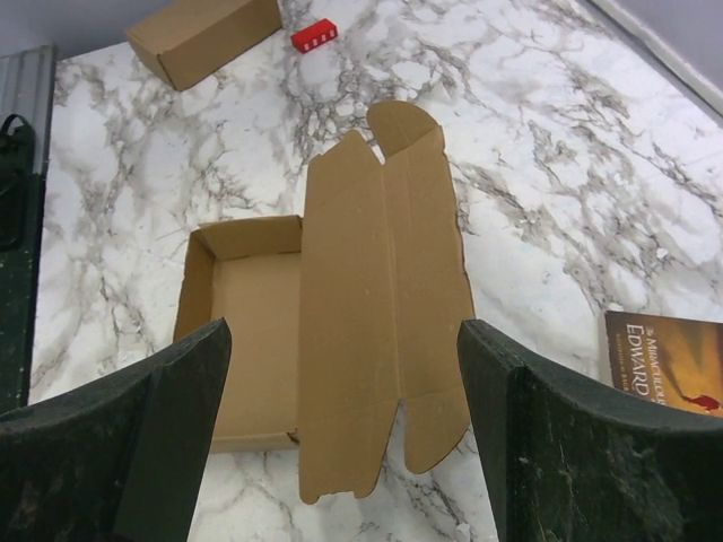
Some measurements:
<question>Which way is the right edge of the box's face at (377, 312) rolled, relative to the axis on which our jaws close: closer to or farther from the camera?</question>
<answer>Closer to the camera.</answer>
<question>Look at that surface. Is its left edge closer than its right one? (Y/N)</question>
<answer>N</answer>
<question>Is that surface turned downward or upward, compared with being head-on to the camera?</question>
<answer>Upward.</answer>
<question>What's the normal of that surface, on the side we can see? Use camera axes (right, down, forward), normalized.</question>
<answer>[-0.68, -0.38, -0.63]</answer>
